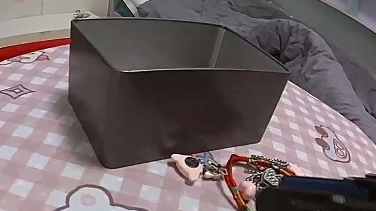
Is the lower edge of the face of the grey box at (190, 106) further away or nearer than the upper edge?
Further away.

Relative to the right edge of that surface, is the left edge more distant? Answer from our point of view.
Nope.

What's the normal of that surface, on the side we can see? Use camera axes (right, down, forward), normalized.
x=0.51, y=0.54, z=-0.67

